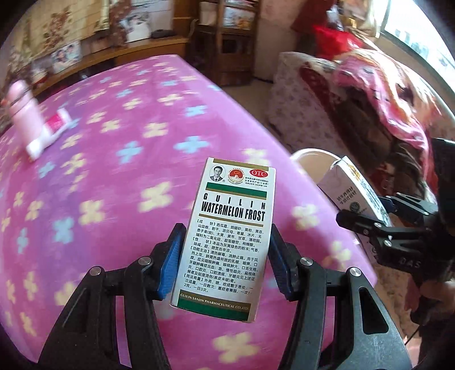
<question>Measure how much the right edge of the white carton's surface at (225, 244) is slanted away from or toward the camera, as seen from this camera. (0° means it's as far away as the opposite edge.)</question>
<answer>1 degree away from the camera</answer>
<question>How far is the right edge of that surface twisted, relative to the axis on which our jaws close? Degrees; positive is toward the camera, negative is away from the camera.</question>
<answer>0</answer>
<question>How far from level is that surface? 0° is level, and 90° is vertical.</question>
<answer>7 degrees</answer>
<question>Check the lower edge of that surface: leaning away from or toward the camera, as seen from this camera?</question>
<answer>toward the camera</answer>
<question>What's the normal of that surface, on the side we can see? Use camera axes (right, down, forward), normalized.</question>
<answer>[0.03, -0.50, -0.87]</answer>
